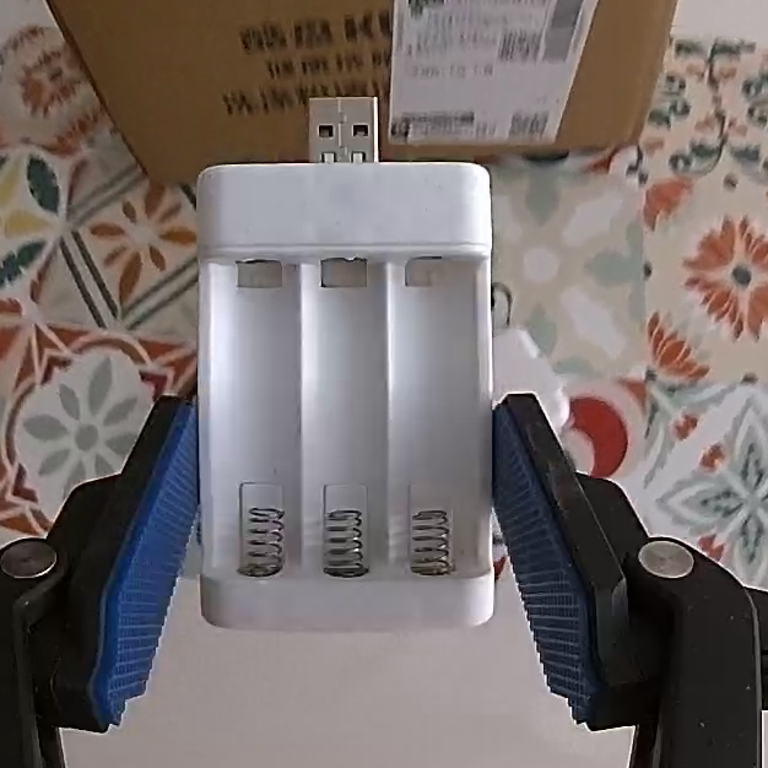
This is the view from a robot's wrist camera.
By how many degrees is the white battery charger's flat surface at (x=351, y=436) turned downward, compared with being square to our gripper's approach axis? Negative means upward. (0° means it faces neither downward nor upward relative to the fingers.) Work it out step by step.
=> Normal (right, down, forward): [0.03, -0.03, -1.00]
Fingers: [-0.05, -0.45, 0.89]
Result: -28
